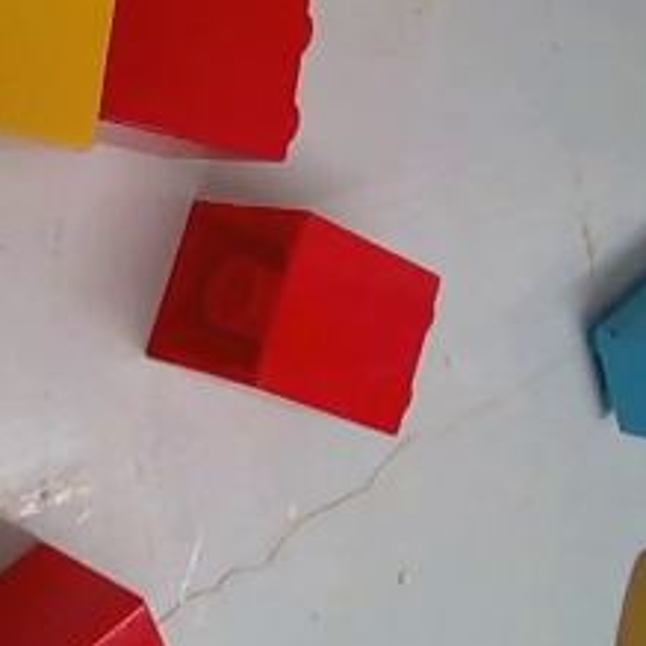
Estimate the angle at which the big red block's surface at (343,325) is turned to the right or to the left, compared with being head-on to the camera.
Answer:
right by 45°
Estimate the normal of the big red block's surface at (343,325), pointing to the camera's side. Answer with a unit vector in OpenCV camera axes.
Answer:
x=0.69, y=0.14, z=-0.71
